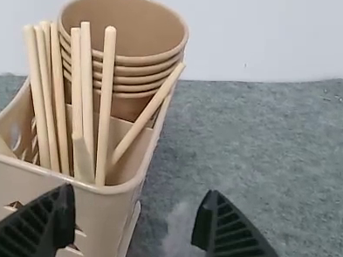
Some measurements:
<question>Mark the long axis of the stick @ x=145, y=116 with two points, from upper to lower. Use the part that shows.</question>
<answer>x=183, y=63 and x=107, y=167</answer>
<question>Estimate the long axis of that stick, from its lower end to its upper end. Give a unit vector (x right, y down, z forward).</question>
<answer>(0.59, -0.78, -0.23)</answer>
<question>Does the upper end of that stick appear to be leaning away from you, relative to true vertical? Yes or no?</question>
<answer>yes</answer>
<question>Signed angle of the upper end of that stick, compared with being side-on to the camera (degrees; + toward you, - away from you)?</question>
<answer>14</answer>
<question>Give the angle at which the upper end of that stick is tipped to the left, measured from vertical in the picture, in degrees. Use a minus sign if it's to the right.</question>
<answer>-36</answer>
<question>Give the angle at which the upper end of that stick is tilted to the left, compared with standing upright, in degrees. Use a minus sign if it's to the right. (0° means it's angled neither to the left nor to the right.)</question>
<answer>-24</answer>
